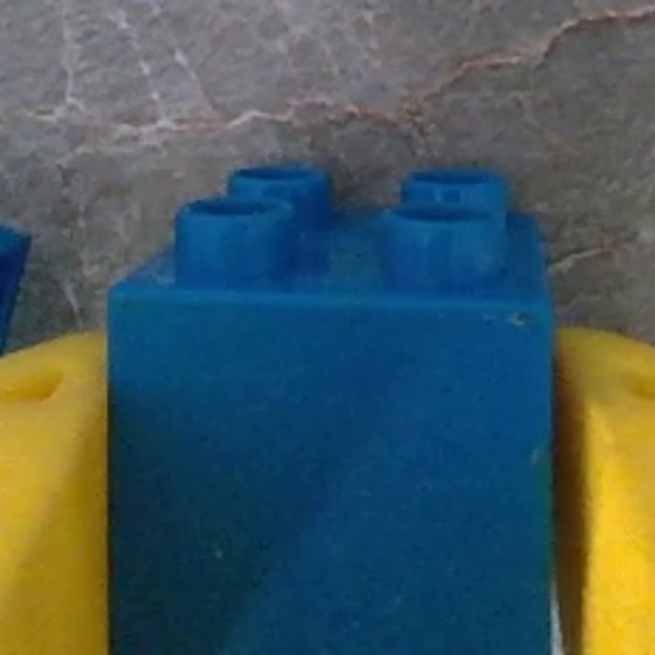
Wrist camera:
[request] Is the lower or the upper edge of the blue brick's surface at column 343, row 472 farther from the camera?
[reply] lower
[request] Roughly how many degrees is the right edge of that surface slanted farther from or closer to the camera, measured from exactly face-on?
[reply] 6 deg closer
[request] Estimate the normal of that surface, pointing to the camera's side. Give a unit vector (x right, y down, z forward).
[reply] (-0.10, 0.30, -0.95)
